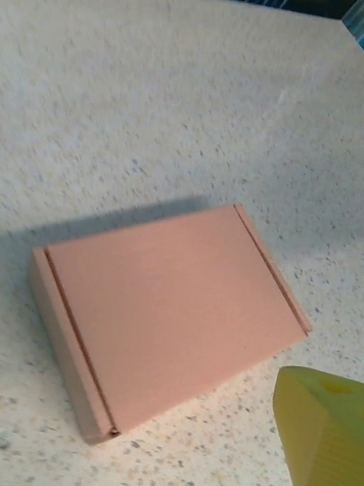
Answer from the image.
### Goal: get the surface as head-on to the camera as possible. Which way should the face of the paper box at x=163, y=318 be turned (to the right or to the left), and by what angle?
turn it left by 26°

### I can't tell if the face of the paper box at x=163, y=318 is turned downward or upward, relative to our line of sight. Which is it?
up

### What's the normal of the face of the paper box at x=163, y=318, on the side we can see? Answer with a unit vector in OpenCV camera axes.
[0.46, -0.45, -0.77]

